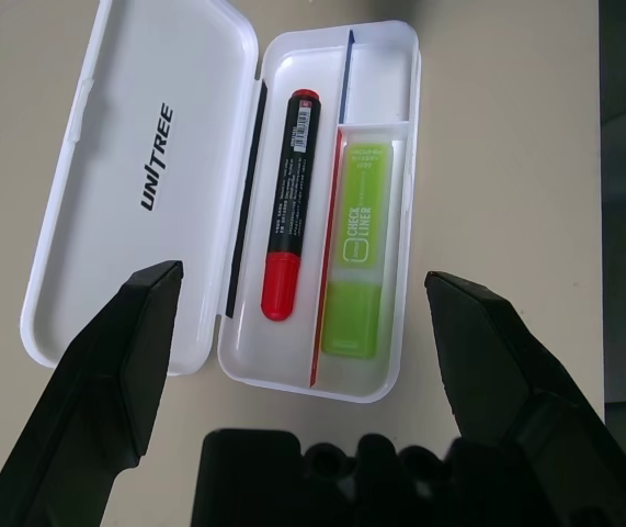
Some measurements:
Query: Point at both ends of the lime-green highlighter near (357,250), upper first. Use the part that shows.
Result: (369,141) and (345,355)
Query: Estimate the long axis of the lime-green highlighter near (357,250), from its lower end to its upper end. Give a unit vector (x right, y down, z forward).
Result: x=0.13, y=-0.97, z=0.20
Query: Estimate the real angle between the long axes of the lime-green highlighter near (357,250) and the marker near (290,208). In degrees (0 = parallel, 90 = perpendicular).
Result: 1°
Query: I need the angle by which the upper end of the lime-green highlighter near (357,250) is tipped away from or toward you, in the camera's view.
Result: 15° away
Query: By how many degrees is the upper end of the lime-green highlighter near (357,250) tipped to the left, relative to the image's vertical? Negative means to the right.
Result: -6
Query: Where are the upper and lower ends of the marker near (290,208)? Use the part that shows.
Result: (306,89) and (275,321)
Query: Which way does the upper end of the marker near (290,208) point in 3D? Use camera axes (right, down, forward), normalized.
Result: x=0.12, y=-0.97, z=0.19
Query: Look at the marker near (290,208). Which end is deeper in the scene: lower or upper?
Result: Upper
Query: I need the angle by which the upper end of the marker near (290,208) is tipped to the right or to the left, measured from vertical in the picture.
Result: 8° right
